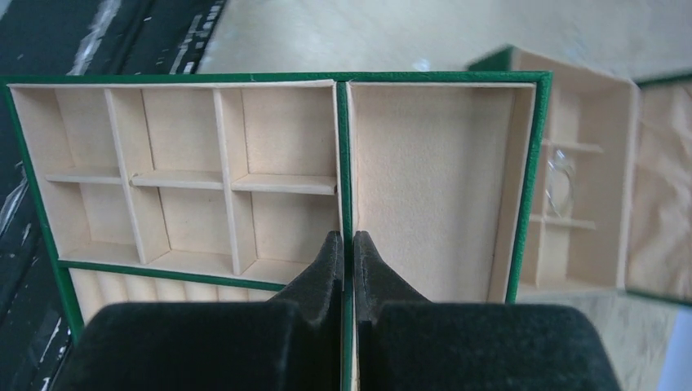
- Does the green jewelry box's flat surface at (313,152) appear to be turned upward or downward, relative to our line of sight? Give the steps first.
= Normal (right, down, forward): [-0.11, 0.28, -0.95]
Result: down
